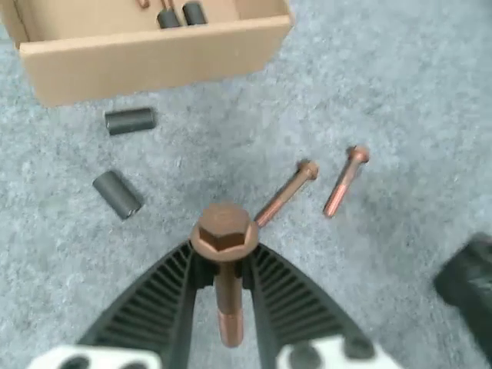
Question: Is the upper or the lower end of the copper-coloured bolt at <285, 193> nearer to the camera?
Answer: The lower end

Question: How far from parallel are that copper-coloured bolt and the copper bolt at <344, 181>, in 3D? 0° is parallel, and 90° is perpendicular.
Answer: 13°

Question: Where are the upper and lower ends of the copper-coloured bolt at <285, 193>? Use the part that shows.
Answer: <315, 162> and <256, 224>

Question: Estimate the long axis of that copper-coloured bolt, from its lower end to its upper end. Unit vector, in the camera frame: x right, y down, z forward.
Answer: [0.67, -0.66, 0.34]

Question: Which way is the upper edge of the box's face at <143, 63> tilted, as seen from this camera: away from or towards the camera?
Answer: Towards the camera

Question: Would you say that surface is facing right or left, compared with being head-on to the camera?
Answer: Right

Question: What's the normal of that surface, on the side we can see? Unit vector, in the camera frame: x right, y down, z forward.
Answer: [0.33, 0.93, -0.15]

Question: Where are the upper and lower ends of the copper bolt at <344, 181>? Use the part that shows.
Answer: <362, 146> and <326, 216>

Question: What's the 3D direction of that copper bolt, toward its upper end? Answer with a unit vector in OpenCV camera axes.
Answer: [0.50, -0.80, 0.32]

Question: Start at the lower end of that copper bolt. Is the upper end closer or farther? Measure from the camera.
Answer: Farther

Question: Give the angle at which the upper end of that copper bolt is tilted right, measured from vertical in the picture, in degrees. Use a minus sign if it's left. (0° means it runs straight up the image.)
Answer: 27

